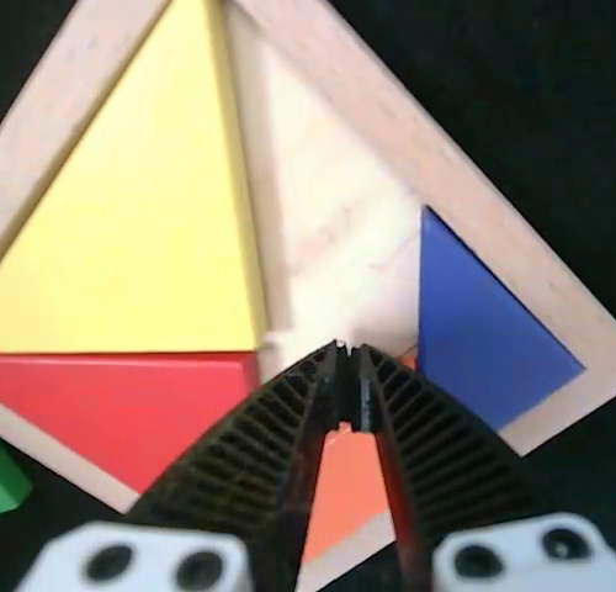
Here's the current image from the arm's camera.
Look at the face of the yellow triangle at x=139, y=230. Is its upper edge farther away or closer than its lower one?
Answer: closer
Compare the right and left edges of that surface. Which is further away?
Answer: left
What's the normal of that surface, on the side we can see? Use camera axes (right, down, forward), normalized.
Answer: [-0.18, 0.43, -0.89]
